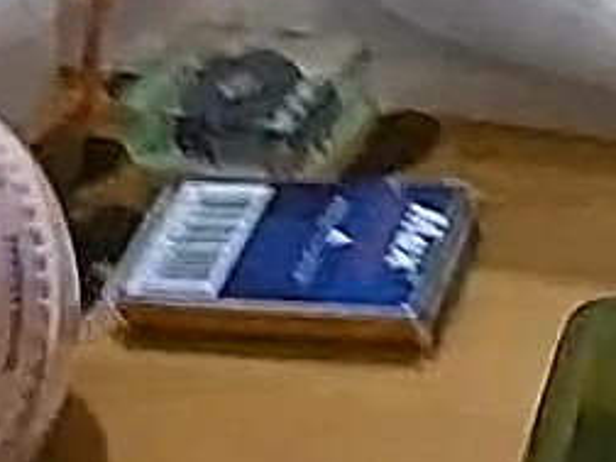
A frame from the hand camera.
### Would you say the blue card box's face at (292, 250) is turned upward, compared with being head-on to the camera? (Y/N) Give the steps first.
Normal (right, down, forward): (-0.25, -0.74, -0.62)
Result: Y

